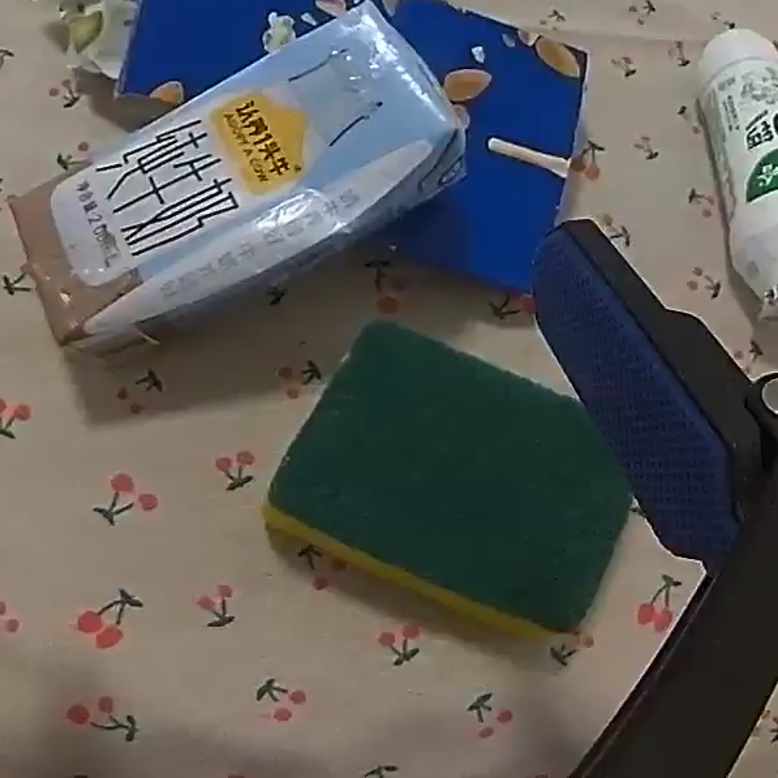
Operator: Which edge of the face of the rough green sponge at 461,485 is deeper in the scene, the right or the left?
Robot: the right edge
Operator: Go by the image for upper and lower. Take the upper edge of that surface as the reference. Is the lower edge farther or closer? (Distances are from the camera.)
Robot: closer
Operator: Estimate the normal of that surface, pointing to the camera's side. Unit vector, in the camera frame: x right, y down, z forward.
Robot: (0.13, -0.31, -0.94)
